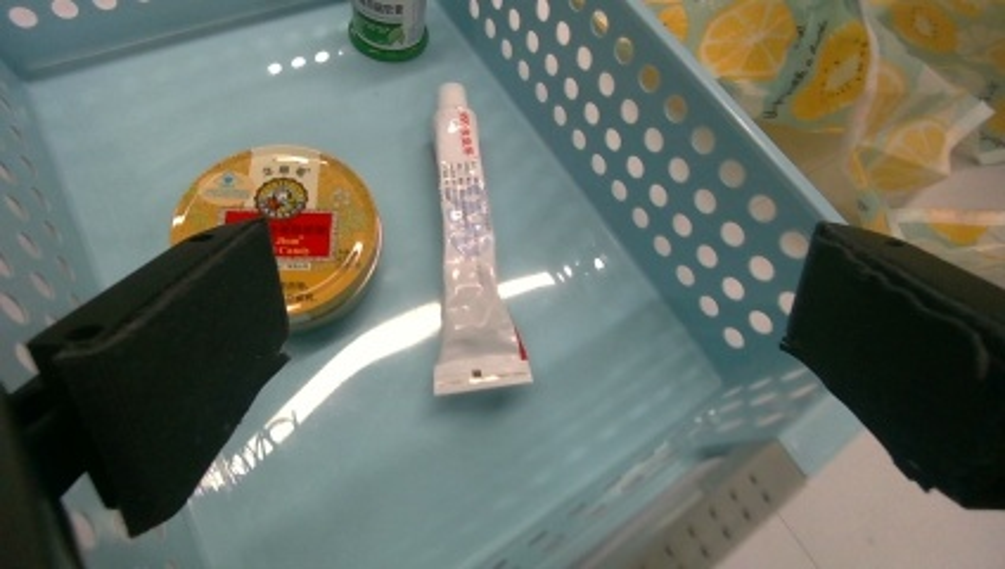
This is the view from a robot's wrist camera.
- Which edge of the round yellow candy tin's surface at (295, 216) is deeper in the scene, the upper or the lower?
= Upper
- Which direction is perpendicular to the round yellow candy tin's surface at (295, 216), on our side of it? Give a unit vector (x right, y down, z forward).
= x=0.15, y=-0.41, z=-0.90
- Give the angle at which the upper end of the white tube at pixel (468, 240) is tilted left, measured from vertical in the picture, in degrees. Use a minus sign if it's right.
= 6
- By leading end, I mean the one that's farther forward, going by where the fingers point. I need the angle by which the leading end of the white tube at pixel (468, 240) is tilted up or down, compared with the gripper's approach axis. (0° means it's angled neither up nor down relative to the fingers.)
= 51° up
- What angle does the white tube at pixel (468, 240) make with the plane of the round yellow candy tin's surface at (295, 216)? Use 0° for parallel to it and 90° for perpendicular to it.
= 2°
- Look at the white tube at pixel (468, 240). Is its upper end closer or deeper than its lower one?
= Deeper
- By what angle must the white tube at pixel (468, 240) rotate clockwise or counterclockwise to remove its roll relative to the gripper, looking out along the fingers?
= Turn it 9° clockwise
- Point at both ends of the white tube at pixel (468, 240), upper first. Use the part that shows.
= (451, 83) and (485, 390)
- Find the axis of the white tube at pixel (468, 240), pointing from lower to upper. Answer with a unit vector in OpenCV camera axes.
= x=-0.12, y=-0.93, z=0.36
